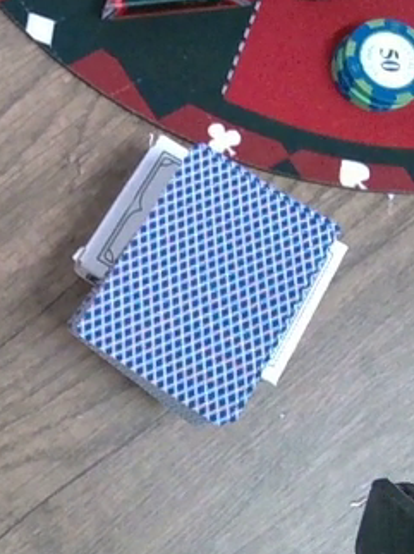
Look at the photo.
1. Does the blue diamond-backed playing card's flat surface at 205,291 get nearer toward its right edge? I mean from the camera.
No.
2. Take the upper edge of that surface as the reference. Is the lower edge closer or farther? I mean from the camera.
Closer.
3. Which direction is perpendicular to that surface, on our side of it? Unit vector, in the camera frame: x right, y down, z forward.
[0.25, -0.17, -0.95]
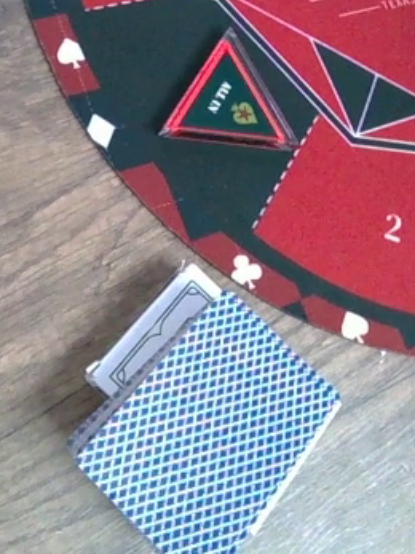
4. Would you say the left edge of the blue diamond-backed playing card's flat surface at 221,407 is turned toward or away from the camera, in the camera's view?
Toward.
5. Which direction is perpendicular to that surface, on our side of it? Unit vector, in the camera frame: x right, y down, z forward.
[0.32, -0.13, -0.94]
